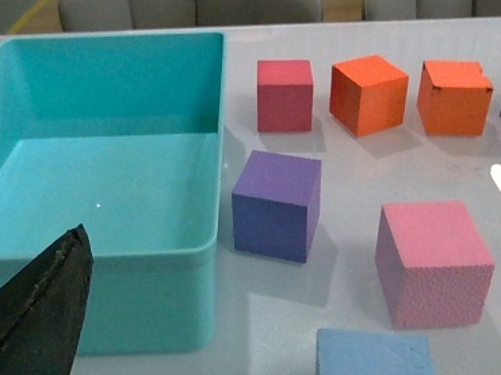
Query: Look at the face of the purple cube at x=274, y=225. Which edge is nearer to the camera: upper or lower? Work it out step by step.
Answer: Normal (right, down, forward): (-0.28, 0.65, -0.71)
Result: upper
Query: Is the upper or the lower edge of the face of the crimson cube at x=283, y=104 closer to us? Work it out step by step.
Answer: Normal (right, down, forward): (0.00, 0.67, -0.75)
Result: upper
